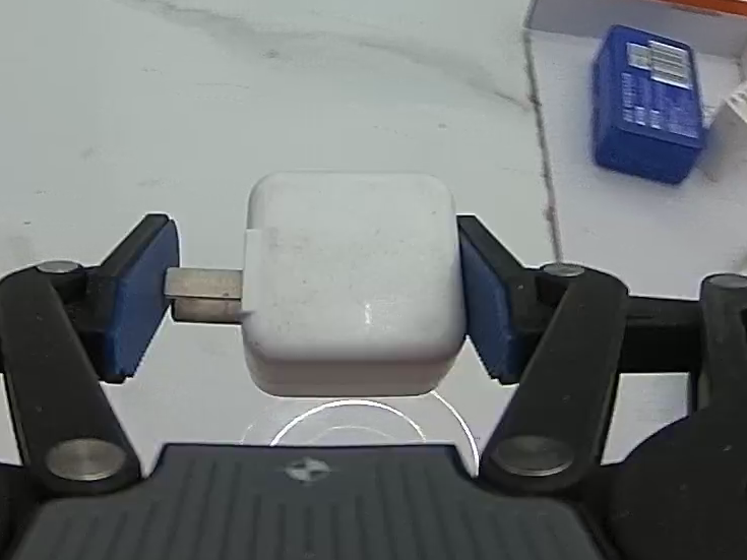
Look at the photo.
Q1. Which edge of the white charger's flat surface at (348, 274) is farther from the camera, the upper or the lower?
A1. upper

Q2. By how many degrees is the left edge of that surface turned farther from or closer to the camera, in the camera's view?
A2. 2 deg closer

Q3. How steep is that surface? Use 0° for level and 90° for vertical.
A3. 7 deg

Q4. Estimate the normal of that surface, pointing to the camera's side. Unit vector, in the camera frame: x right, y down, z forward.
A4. x=0.06, y=-0.42, z=-0.90

